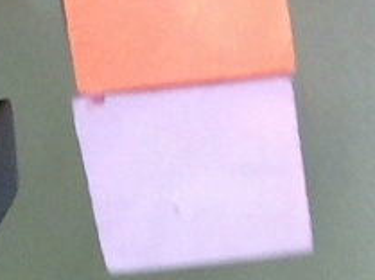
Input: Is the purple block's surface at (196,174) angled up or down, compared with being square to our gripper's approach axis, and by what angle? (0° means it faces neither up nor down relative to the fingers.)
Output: 6° down
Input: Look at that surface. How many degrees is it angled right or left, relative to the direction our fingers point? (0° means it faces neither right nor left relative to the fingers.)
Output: 1° right
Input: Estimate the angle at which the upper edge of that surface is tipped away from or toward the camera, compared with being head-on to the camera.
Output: 37° toward the camera
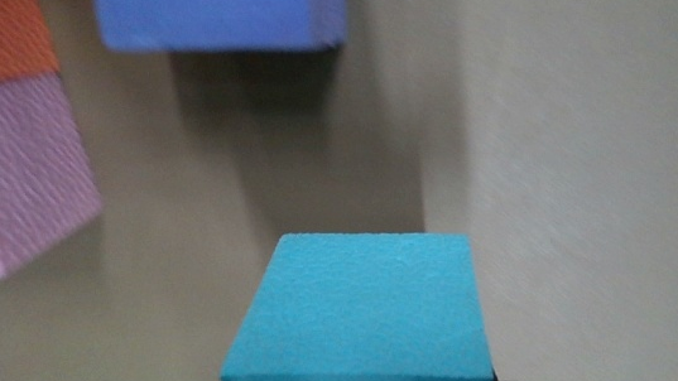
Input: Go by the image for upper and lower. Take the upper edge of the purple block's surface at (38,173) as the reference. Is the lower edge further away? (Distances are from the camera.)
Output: no
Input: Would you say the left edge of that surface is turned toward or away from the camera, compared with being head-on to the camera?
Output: toward the camera
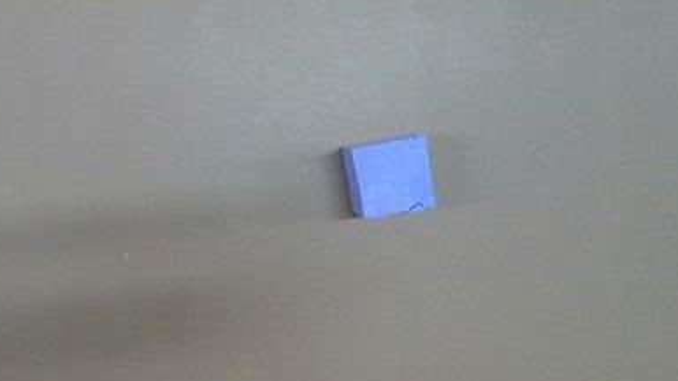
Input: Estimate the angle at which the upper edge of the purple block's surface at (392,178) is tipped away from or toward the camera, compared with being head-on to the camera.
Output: 3° toward the camera
